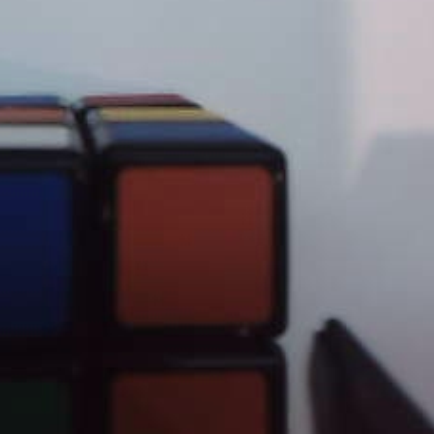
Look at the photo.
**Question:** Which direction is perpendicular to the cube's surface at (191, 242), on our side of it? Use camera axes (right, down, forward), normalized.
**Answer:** x=0.19, y=0.20, z=-0.96

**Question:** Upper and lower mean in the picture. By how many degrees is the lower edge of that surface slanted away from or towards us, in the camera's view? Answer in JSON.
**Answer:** {"direction": "away", "degrees": 13}

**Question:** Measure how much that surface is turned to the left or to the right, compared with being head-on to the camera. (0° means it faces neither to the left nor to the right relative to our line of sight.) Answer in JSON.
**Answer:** {"direction": "right", "degrees": 9}

